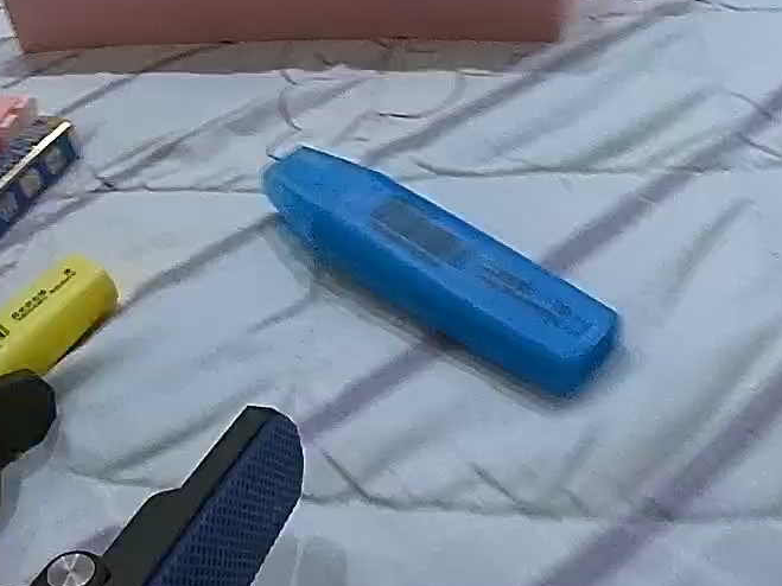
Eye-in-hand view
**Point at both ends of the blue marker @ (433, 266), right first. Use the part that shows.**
(602, 365) and (269, 162)

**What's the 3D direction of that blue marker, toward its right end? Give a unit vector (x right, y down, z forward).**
x=0.68, y=0.45, z=-0.58

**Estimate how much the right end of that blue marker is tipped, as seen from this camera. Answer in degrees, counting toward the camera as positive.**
36

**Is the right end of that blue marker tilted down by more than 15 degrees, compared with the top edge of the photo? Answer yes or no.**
yes

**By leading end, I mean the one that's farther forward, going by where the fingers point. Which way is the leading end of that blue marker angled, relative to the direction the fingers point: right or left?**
left

